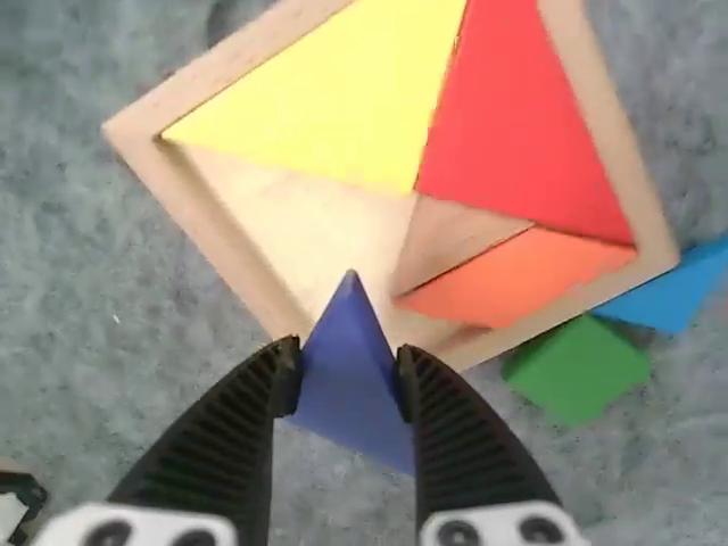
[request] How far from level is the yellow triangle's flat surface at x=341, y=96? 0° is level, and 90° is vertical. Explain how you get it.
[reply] Normal (right, down, forward): (0.05, 0.42, -0.91)
Up: (0.06, 0.42, -0.91)
Result: 1°.
